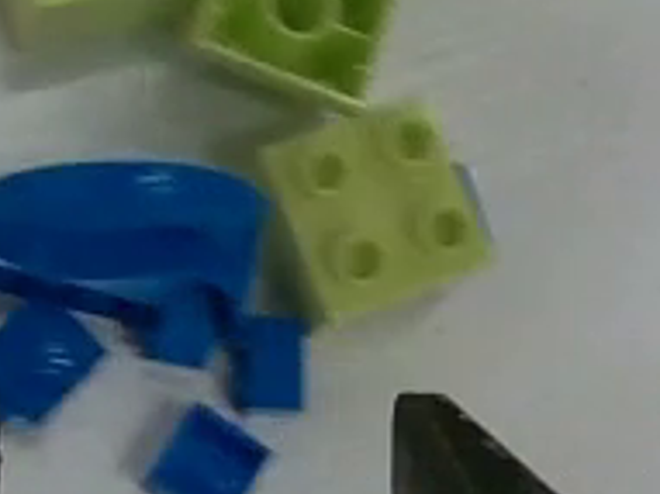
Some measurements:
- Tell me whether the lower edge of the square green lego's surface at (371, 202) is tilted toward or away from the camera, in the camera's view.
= toward
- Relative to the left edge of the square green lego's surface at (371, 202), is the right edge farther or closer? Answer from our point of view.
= farther
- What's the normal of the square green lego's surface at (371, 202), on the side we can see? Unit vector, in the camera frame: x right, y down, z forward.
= (0.25, -0.22, -0.94)
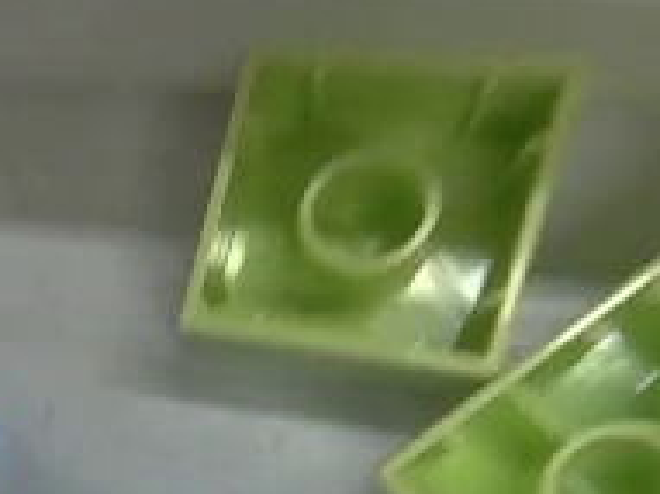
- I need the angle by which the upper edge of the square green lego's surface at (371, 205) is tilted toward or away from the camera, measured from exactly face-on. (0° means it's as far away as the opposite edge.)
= 4° away
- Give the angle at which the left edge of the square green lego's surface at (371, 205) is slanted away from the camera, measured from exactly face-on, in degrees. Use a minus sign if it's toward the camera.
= -1
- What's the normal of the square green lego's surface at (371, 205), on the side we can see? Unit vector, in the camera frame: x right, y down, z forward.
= (0.00, -0.04, -1.00)
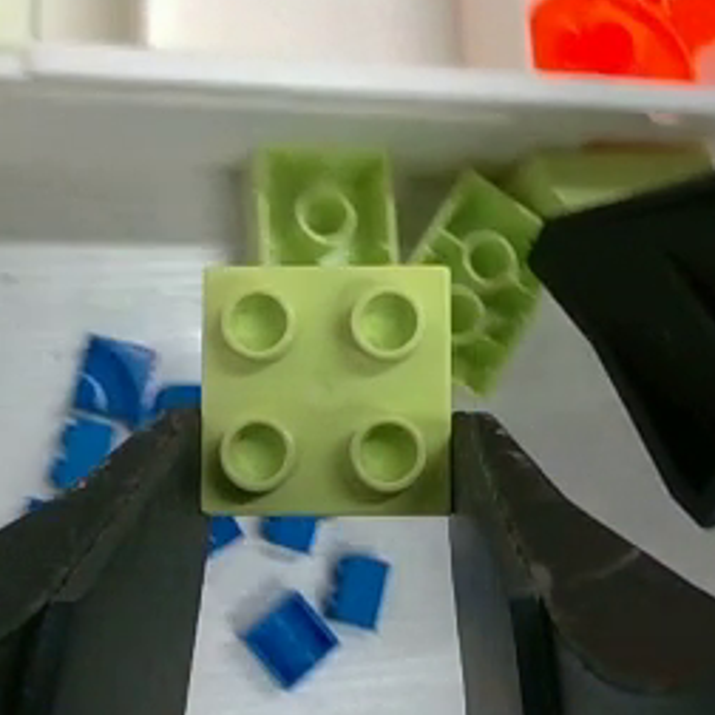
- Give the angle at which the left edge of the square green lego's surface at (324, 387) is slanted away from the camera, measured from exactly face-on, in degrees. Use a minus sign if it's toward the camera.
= 6
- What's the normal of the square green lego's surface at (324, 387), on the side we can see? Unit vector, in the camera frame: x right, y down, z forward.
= (-0.08, -0.04, -1.00)
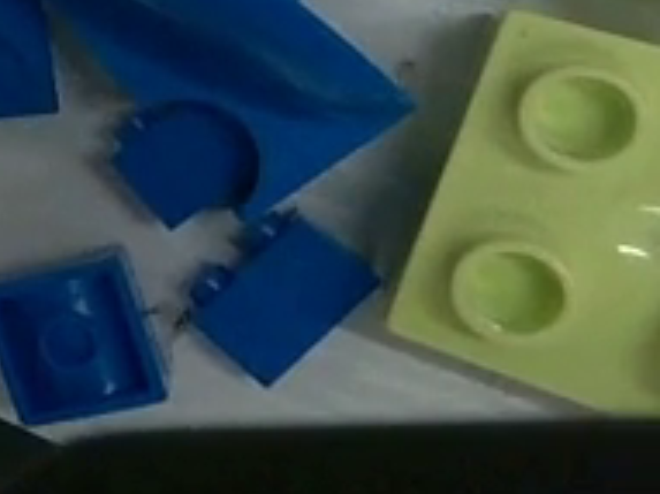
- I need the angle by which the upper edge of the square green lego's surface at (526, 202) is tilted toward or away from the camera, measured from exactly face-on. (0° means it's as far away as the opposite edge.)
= 5° toward
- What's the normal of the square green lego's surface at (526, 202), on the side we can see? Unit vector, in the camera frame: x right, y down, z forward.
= (-0.09, 0.12, -0.99)
